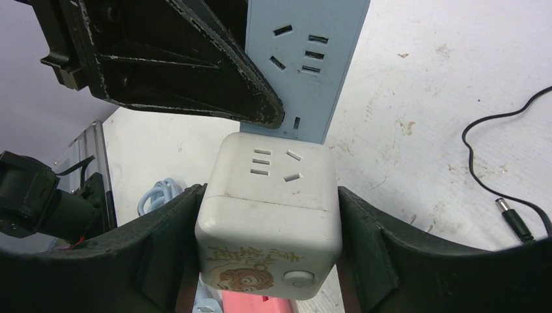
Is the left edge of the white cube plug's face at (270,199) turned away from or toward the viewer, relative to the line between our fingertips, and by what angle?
toward by 5°
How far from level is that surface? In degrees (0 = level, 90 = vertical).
35°
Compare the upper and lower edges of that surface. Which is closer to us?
lower
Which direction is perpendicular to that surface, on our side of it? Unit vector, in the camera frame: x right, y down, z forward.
x=0.10, y=-0.67, z=-0.74
